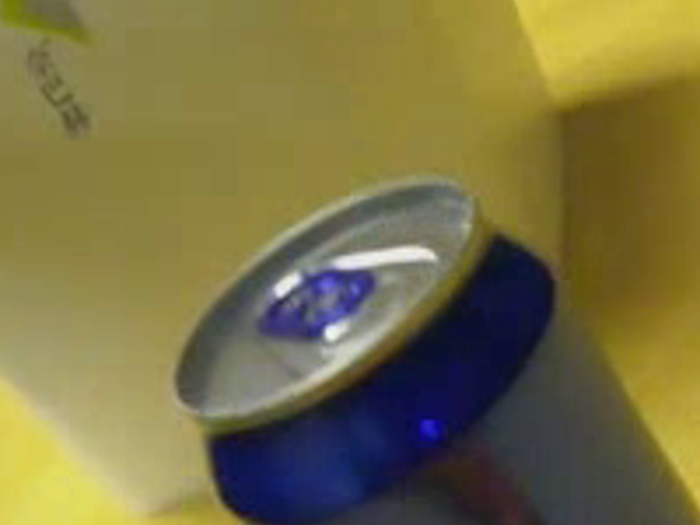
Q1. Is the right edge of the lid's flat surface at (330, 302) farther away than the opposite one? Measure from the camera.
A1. no

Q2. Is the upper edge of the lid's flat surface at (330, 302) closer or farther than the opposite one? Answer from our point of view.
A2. farther

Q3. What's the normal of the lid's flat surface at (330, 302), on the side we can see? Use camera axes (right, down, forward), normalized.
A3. (-0.50, -0.75, -0.43)

